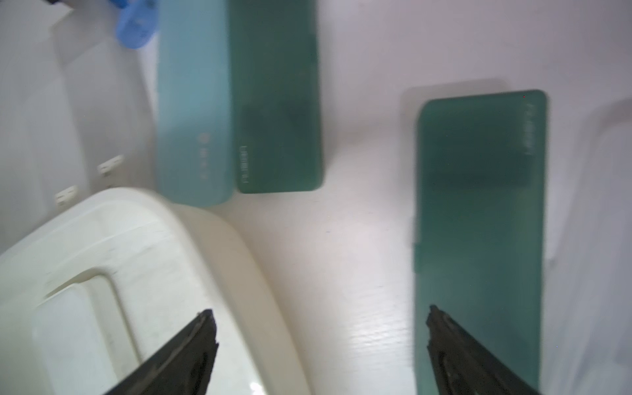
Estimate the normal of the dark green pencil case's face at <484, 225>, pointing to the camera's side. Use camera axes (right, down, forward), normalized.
[-0.22, 0.04, -0.97]
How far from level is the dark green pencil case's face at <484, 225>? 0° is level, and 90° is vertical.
1°
